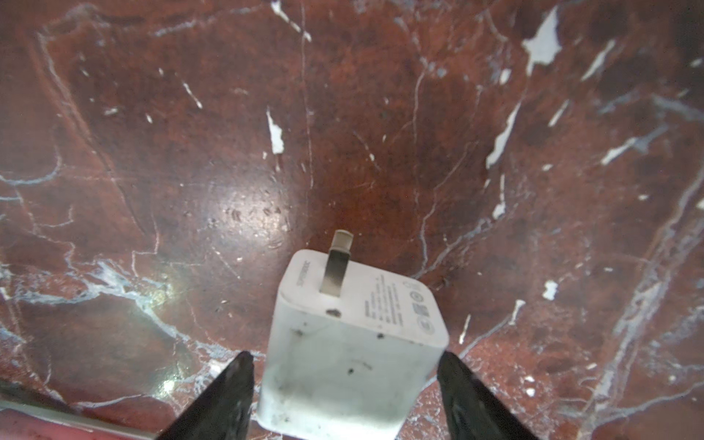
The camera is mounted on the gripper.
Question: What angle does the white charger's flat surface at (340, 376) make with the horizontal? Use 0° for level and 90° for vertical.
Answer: 2°

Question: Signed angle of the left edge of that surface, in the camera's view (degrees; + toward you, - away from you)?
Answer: -4

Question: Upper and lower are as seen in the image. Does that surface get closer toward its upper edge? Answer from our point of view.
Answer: Yes

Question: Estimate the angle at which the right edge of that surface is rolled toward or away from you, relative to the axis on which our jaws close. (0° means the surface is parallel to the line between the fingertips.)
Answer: 3° toward

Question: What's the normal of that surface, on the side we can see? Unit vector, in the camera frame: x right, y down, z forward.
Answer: (0.00, 0.35, -0.94)

